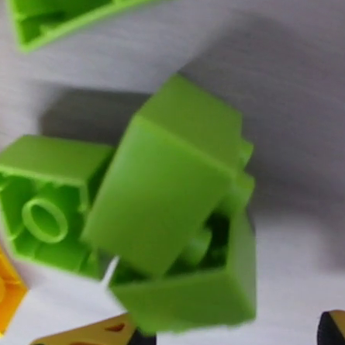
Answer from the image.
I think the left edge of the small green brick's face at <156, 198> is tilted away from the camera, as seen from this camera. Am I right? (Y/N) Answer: Y
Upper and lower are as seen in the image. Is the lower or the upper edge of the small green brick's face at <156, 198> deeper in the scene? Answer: The lower edge
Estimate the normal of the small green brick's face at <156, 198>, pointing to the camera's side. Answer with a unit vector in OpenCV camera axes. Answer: (-0.23, 0.46, -0.86)
